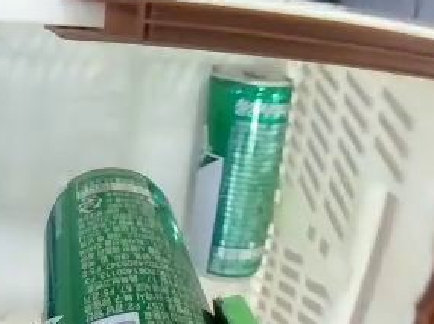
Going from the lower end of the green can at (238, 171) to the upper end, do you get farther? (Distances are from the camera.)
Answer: no
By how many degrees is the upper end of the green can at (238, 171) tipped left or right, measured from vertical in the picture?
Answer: 9° right
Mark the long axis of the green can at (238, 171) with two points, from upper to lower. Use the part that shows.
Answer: (252, 64) and (220, 277)
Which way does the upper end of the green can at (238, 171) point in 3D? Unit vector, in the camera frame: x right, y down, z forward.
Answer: [0.13, -0.96, -0.25]
